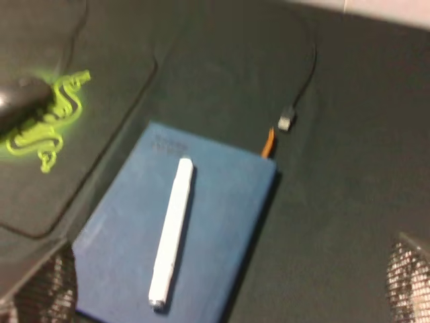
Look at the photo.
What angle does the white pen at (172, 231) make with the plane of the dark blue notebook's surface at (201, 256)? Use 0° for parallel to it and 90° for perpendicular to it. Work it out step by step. Ends: lower (155, 310); upper (187, 157)
Axis, upper to lower (right, down, forward): x=-0.13, y=0.81, z=-0.58
Other normal: x=-0.08, y=-0.56, z=-0.83
Result: 2 degrees
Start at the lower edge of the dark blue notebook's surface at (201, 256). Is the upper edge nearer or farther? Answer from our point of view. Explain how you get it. Normal (right, down, forward): x=-0.08, y=-0.56, z=-0.83
Result: Farther
